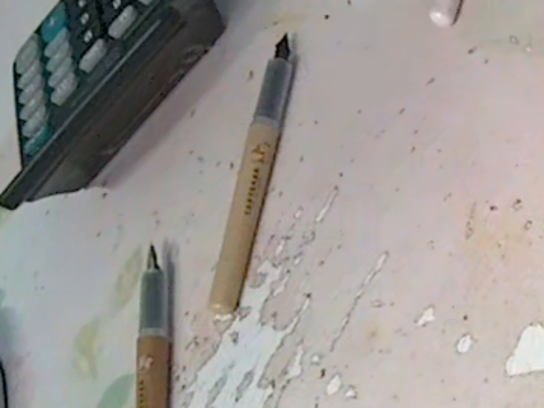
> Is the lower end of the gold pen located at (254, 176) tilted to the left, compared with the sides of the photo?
yes
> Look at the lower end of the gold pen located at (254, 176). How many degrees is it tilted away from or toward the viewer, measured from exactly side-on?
toward by 16°
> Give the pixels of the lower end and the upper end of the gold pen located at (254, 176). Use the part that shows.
(220, 316) and (287, 37)
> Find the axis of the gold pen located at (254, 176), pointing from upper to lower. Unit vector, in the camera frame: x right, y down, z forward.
[-0.22, 0.94, -0.25]
